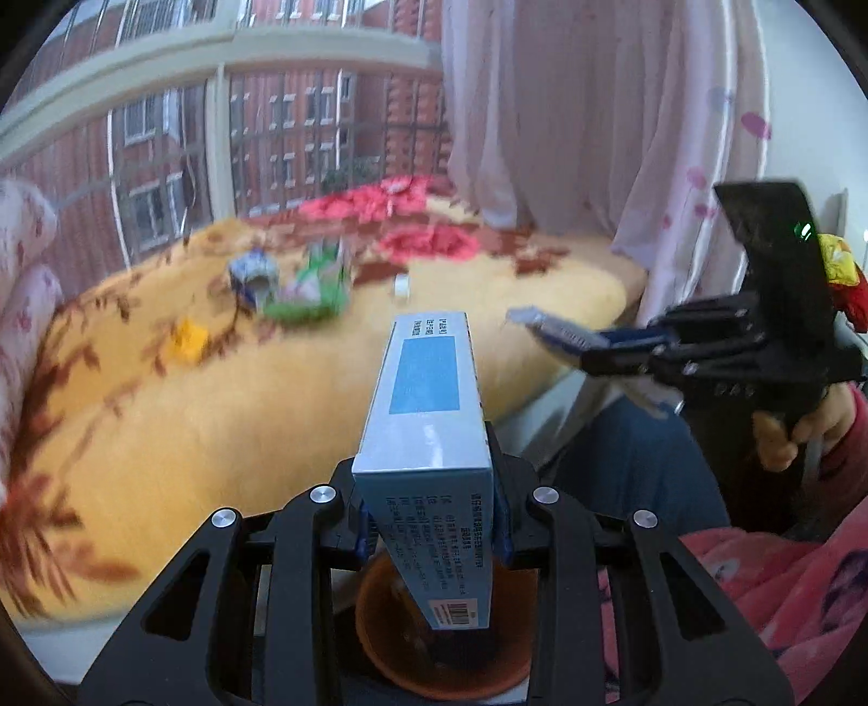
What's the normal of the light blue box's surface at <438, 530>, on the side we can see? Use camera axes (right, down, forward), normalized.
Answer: (-0.06, 0.46, -0.89)
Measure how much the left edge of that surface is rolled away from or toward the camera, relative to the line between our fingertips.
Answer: Away by 3 degrees
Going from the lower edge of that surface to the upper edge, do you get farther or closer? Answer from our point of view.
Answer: Closer
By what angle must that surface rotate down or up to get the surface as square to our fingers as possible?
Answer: Turn it up by 12 degrees
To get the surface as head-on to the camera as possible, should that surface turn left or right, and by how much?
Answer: Turn it right by 5 degrees
